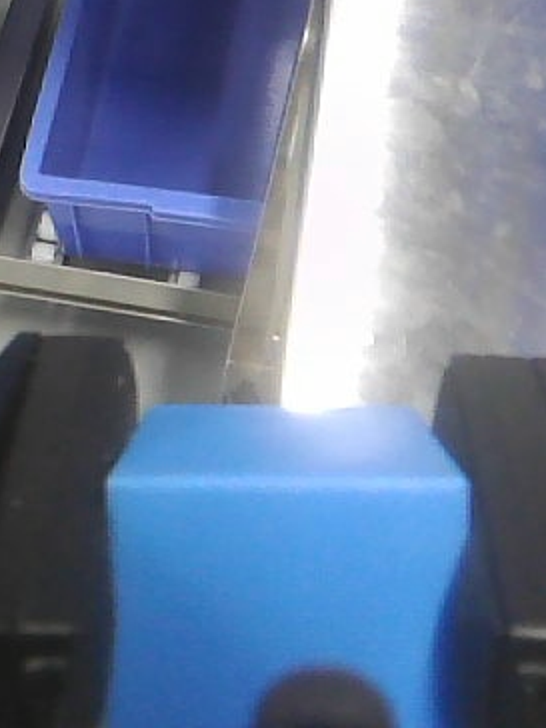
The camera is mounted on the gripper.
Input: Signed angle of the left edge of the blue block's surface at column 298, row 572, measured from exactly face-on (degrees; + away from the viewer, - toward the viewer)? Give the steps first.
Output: Normal (right, down, forward): (0.11, 0.23, -0.97)
Result: -8
